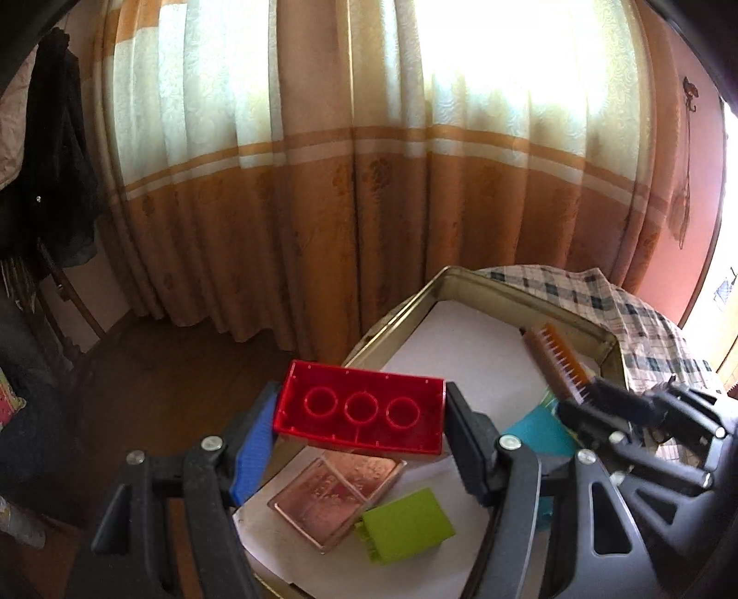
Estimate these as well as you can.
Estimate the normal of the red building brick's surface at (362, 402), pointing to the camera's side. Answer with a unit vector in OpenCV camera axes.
x=-0.03, y=-0.55, z=-0.83
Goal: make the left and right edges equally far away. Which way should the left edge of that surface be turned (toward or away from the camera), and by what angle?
Turn it 3° toward the camera.
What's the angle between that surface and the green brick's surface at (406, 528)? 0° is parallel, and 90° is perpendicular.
22°.
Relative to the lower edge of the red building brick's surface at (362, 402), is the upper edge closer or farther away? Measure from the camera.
Farther away.
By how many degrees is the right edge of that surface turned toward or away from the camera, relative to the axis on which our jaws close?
4° toward.
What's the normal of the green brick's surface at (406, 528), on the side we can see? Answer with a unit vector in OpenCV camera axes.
x=0.01, y=-0.82, z=-0.57
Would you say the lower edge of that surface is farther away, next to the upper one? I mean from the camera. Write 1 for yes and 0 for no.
0
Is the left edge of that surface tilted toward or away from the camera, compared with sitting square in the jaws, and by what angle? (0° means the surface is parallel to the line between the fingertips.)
1° away.
